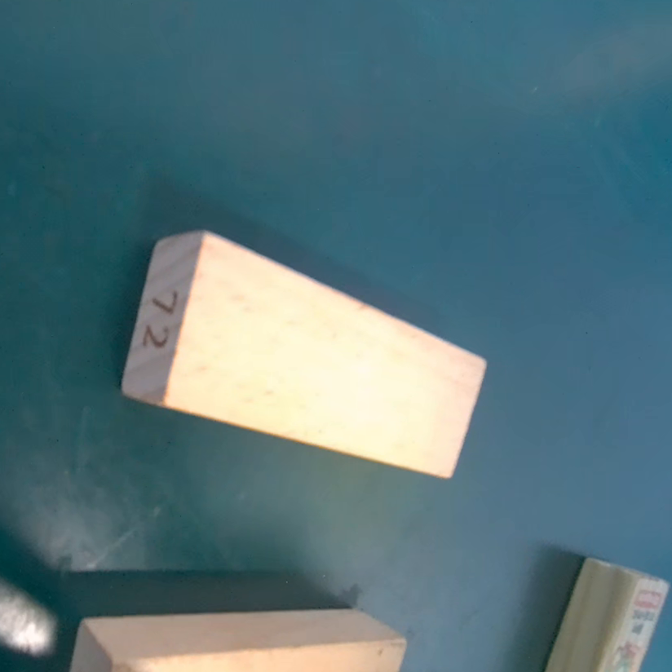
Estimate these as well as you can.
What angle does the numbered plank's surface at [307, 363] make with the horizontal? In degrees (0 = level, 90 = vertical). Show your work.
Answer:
Normal (right, down, forward): (0.73, 0.07, -0.68)
Up: (0.73, 0.09, -0.67)
Result: 1°.
